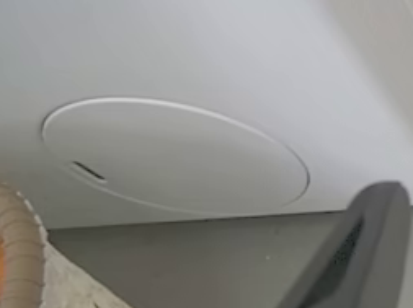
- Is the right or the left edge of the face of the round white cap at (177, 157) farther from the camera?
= left
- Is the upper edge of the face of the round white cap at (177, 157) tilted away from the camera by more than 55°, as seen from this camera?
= no
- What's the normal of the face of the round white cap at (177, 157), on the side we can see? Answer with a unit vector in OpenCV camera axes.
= (-0.22, 0.87, -0.43)
